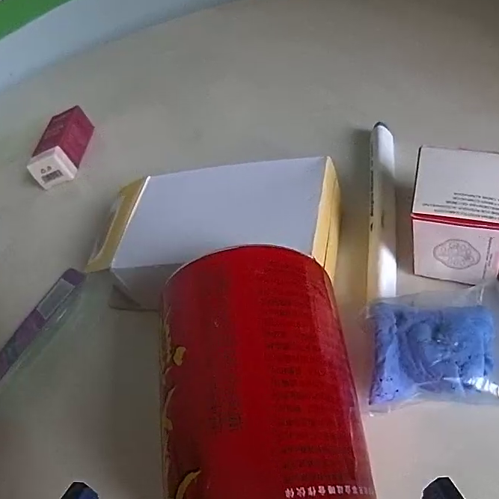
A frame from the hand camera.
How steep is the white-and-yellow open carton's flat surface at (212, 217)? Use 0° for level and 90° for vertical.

1 deg

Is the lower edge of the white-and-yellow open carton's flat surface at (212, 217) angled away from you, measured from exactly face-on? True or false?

false

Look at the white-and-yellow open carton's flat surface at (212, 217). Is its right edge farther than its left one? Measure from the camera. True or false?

false

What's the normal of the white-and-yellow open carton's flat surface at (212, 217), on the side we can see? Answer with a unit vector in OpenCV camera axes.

[-0.32, -0.60, -0.74]

